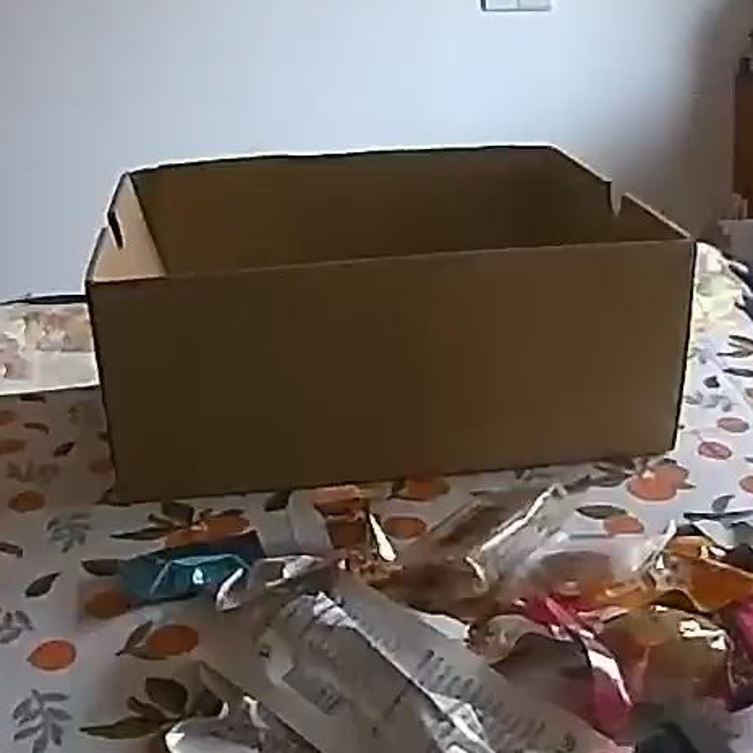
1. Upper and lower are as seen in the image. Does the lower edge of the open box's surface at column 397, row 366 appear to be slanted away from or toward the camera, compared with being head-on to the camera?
away
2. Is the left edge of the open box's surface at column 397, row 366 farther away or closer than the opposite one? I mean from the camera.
closer
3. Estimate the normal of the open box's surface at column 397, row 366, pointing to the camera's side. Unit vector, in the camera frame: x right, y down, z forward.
(0.17, 0.45, -0.88)
